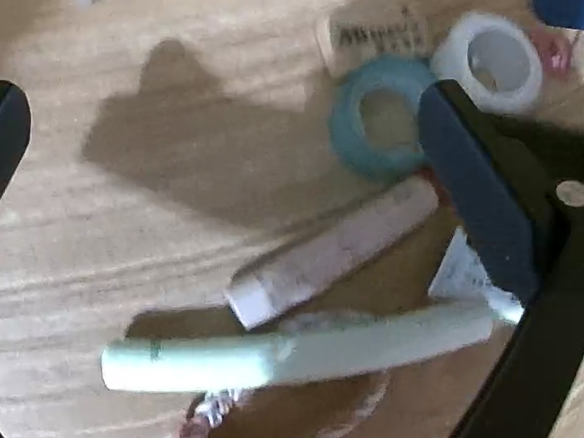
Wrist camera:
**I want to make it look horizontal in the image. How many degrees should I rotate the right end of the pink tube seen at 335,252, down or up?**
turn it down by 31 deg

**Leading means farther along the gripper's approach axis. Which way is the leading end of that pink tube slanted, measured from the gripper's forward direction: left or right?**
right

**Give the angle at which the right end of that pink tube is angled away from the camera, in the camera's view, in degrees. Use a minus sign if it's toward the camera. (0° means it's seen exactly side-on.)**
15

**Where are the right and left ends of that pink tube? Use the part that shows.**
434,185 and 229,308

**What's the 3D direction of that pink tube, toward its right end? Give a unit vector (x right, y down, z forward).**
x=0.85, y=-0.48, z=0.21

